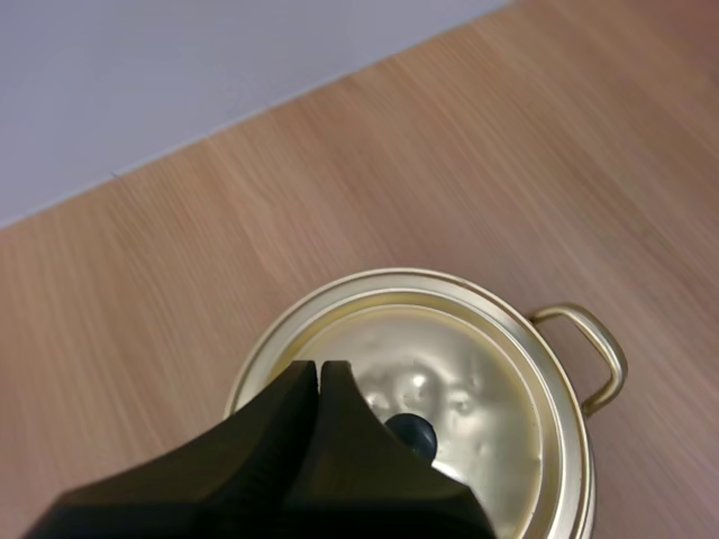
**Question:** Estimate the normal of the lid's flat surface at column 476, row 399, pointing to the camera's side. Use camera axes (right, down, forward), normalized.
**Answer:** [-0.06, -0.37, -0.93]

